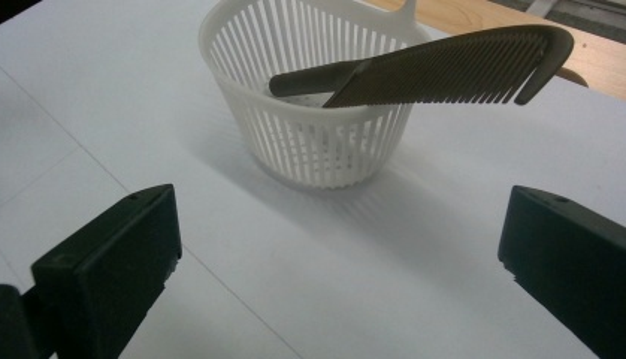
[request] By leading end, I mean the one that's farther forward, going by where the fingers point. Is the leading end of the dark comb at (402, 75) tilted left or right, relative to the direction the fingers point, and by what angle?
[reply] 32° left.
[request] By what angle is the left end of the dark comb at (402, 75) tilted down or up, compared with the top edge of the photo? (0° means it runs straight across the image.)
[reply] 6° down.
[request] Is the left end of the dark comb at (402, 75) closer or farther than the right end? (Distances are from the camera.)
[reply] Farther.
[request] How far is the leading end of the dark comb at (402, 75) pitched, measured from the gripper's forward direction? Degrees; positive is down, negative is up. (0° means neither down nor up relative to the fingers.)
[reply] 5
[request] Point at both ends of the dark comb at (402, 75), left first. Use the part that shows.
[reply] (270, 88) and (570, 59)
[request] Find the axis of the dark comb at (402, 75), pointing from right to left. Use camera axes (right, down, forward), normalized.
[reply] (-0.55, -0.19, 0.82)
